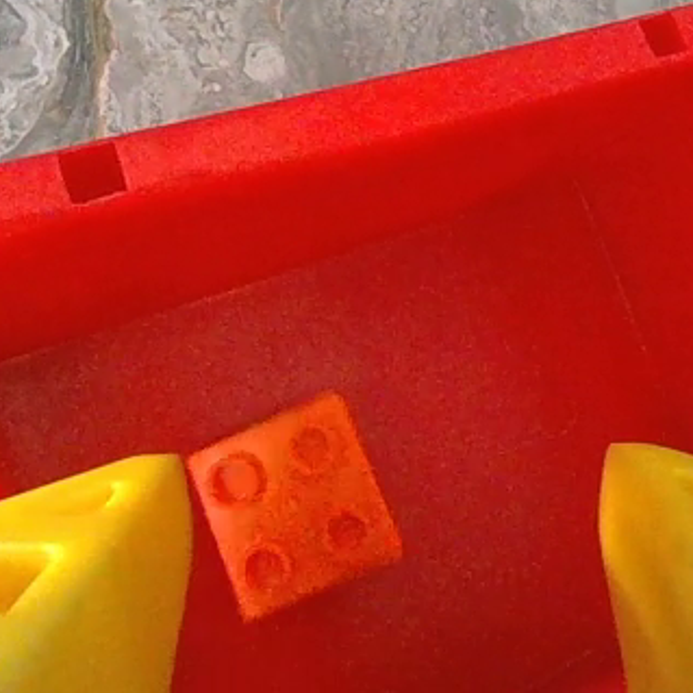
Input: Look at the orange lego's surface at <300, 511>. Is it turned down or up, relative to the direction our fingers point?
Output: Up
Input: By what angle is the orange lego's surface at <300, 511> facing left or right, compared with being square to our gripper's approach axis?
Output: Right by 6°
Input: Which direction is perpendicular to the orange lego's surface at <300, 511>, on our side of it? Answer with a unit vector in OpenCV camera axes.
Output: [0.03, -0.03, -1.00]
